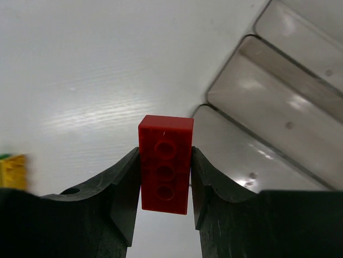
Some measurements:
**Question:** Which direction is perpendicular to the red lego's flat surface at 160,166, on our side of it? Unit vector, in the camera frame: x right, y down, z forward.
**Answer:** [-0.09, 0.39, -0.92]

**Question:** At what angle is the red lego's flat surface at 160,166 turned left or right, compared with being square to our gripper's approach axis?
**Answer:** 4° left

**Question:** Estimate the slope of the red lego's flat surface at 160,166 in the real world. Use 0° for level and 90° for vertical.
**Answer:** 17°

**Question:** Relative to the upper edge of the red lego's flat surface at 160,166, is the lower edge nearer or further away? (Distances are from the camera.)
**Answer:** further away

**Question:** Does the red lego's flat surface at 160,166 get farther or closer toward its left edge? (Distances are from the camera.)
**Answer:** farther

